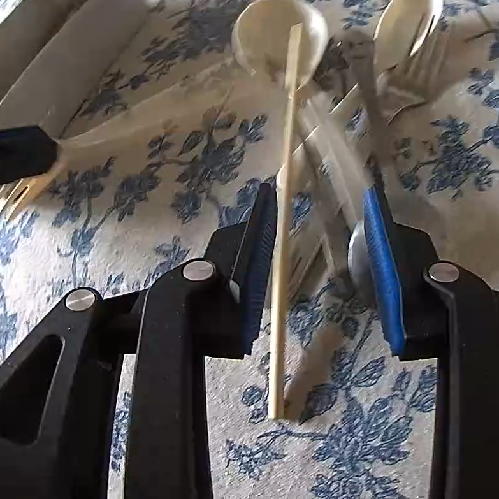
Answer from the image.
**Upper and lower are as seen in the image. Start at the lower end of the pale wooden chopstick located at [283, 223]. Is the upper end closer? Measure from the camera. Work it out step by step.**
Ends: upper [296, 23]; lower [276, 419]
Axis, lower to upper (right, down, forward): (0.09, -0.95, 0.31)
Result: no

